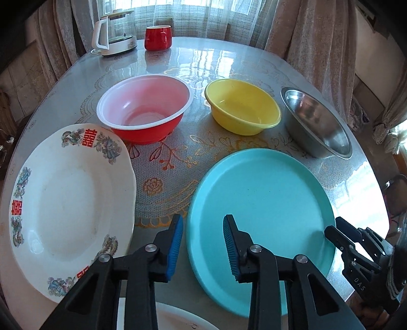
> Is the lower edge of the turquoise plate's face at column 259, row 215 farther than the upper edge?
no
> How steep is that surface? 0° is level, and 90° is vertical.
2 degrees
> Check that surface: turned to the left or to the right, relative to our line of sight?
to the right
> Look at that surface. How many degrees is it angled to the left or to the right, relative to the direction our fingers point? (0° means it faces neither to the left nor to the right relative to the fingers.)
to the right by 11 degrees
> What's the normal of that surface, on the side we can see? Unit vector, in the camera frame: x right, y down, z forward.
(0.17, -0.51, -0.84)
